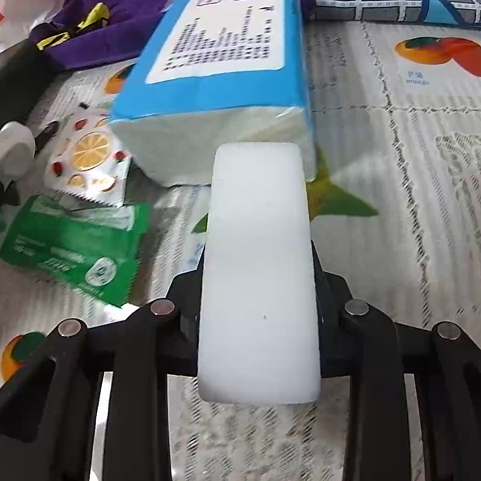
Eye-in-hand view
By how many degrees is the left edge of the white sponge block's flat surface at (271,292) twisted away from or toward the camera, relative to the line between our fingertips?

Away from the camera by 4 degrees

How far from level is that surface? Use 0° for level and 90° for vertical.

10 degrees

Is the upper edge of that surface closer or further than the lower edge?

Further

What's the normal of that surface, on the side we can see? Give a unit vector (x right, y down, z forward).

(-0.11, -0.51, -0.85)

